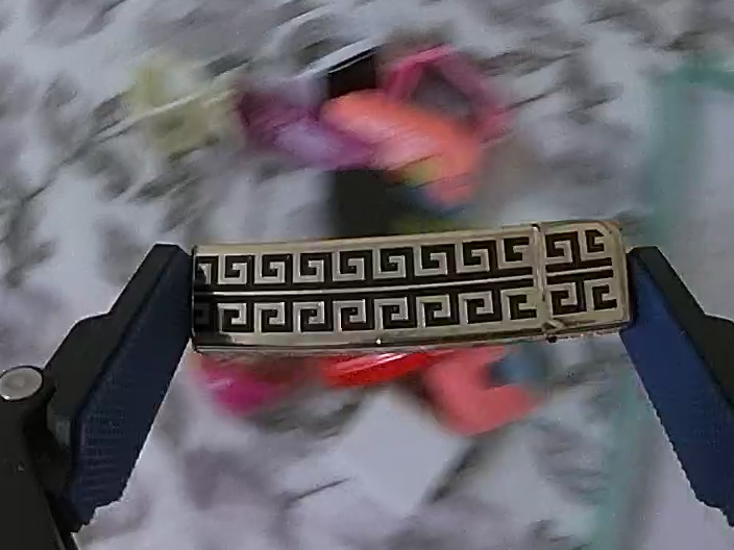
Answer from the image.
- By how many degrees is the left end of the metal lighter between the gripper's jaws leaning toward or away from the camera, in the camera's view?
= 4° away.
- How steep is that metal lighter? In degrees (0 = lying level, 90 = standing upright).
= 10°.
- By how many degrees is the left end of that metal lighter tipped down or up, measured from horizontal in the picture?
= 5° down.
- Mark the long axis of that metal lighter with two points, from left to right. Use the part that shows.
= 191,303 and 634,268
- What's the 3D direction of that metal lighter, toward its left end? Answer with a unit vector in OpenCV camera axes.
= x=-0.99, y=0.07, z=0.13
